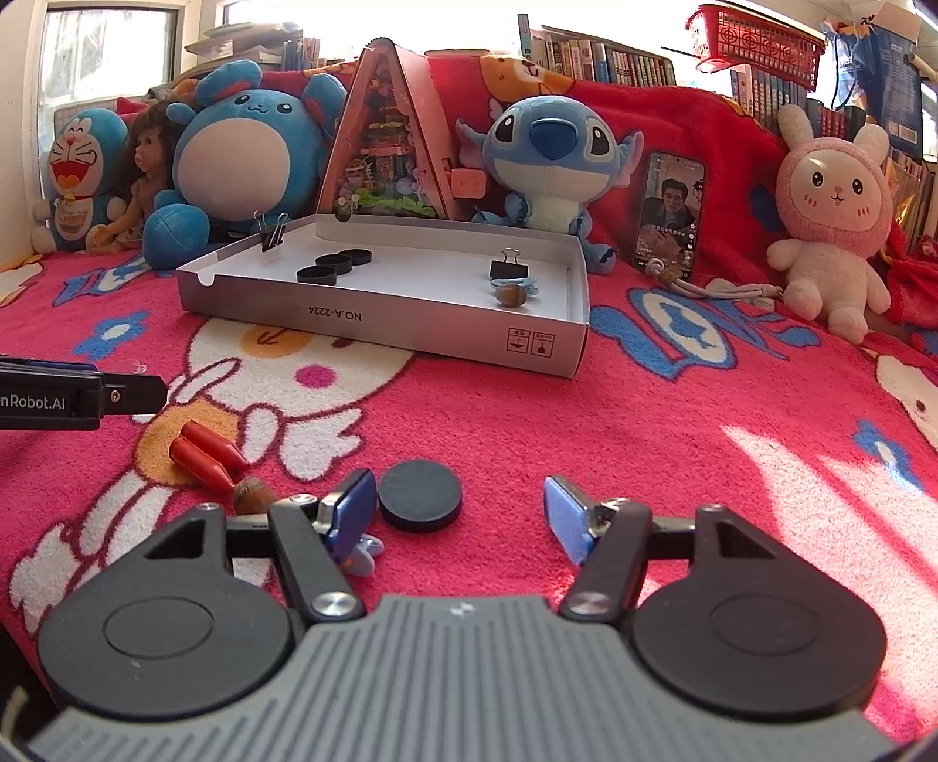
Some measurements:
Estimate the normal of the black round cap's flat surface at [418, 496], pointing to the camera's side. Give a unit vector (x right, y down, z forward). [0.06, -0.83, -0.56]
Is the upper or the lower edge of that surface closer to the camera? the lower edge
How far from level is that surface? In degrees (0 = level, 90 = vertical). 1 degree
